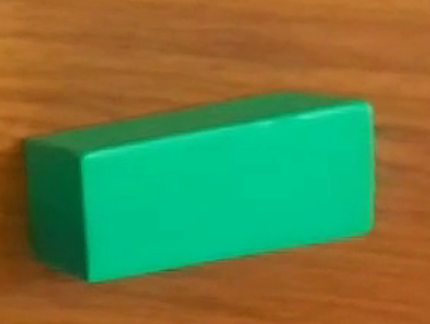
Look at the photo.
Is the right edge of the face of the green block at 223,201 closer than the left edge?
nope
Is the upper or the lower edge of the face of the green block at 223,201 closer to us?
upper
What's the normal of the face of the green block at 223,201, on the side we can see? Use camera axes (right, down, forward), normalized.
x=0.48, y=0.12, z=-0.87
